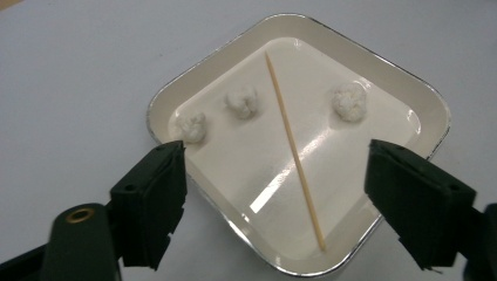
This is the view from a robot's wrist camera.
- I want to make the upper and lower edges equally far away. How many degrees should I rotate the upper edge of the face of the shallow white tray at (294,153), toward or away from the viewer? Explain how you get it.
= Normal (right, down, forward): x=-0.05, y=-0.47, z=-0.88
Result: Turn it toward the viewer by 25 deg
